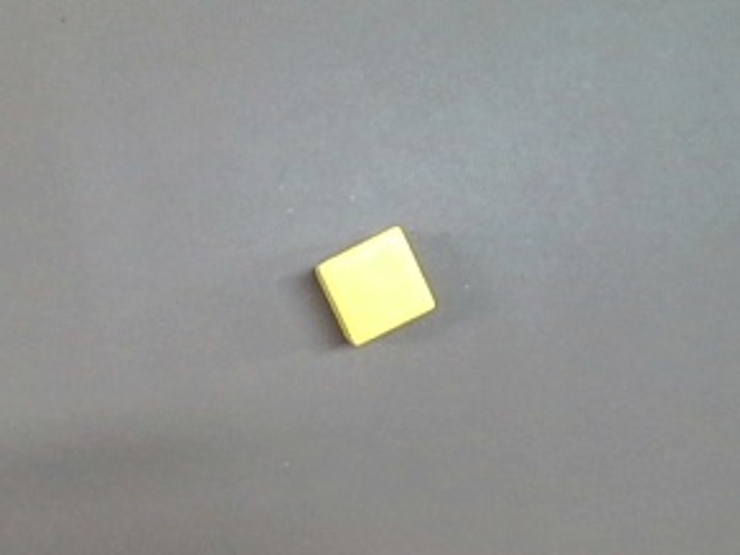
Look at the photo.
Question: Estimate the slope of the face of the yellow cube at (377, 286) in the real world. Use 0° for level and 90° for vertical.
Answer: 5 deg

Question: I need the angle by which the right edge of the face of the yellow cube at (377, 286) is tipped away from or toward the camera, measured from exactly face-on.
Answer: 3 deg away from the camera

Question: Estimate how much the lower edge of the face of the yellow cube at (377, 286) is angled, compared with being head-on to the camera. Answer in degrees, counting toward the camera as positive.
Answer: -2

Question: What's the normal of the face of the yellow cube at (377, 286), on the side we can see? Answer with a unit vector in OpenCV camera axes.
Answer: (0.04, 0.03, -1.00)

